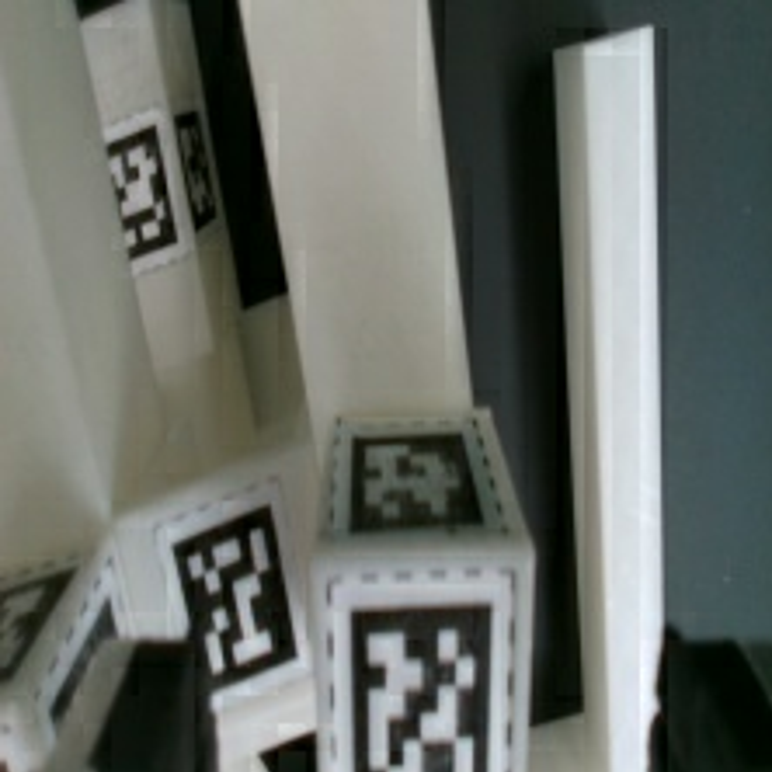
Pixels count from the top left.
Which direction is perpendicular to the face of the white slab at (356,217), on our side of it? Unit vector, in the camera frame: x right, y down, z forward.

[0.02, 0.30, -0.95]

